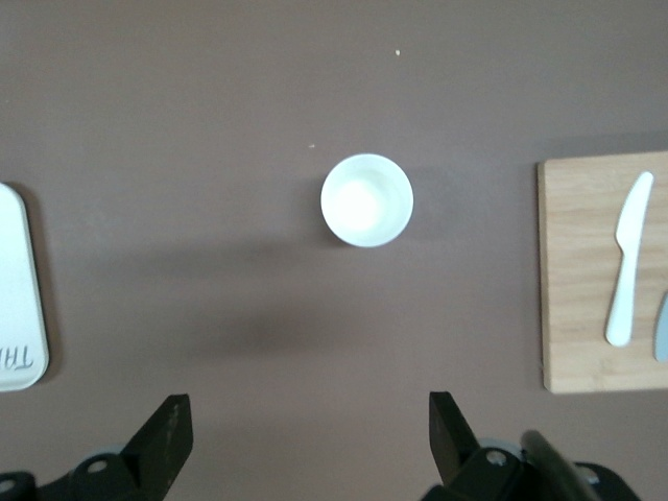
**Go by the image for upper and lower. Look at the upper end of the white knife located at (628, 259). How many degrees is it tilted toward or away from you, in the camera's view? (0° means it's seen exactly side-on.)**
Toward me by 1 degree.

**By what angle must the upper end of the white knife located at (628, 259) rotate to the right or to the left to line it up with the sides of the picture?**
Turn it to the left by 6 degrees.

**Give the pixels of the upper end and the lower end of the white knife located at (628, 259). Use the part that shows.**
(638, 171) and (618, 346)

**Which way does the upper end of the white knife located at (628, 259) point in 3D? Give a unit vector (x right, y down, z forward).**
[0.07, -1.00, -0.05]

